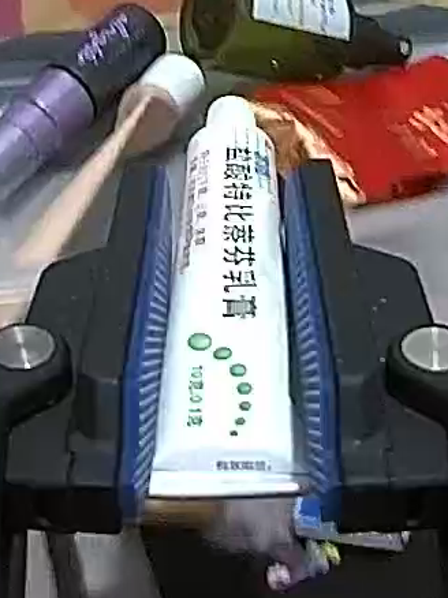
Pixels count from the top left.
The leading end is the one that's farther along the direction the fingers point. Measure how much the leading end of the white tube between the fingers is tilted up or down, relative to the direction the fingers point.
10° up
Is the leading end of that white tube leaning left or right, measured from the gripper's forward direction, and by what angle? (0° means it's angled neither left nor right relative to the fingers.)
1° right
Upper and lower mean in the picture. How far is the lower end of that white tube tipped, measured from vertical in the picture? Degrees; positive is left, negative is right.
1
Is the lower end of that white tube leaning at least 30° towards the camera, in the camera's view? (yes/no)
yes
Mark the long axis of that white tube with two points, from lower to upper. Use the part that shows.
(226, 502) and (235, 96)
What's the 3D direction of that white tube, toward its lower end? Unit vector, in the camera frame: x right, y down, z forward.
[-0.02, 0.73, -0.68]
